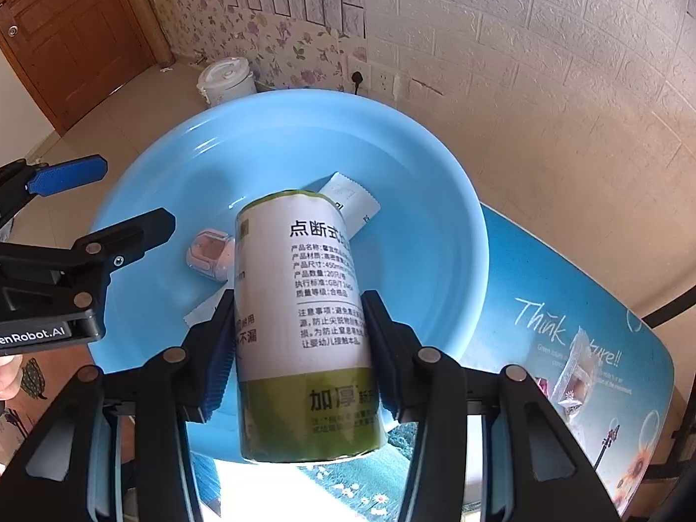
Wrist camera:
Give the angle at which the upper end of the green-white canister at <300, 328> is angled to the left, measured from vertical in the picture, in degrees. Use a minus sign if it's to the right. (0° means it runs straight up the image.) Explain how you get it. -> Ends: upper <284, 190>; lower <317, 462>
Result: 7
